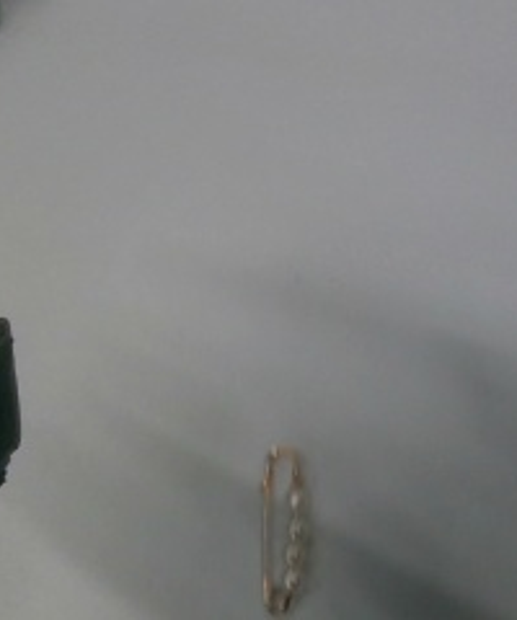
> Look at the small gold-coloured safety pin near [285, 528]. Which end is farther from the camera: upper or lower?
The upper end.
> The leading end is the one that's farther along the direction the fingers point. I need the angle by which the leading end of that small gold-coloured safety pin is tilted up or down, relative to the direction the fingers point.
40° up.
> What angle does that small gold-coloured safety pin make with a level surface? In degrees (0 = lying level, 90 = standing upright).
0°.
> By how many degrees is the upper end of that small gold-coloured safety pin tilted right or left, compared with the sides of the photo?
2° left.
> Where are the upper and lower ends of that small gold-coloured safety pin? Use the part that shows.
[281, 448] and [289, 616]
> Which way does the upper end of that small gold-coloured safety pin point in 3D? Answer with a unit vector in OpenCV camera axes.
[-0.02, -0.84, 0.54]
